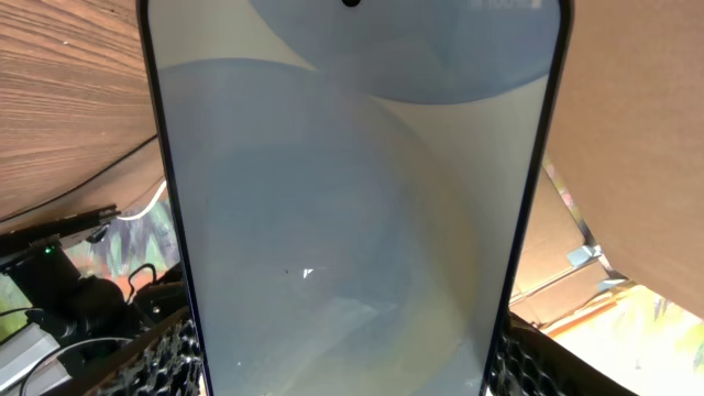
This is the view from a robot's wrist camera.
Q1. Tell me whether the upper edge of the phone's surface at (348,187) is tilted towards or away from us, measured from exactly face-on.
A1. towards us

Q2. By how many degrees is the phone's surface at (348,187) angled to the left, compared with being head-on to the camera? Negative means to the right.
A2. 2

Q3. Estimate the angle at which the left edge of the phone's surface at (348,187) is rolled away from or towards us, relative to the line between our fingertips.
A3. 1° away from us

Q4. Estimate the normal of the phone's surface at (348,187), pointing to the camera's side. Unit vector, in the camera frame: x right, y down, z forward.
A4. [-0.03, 0.36, -0.93]

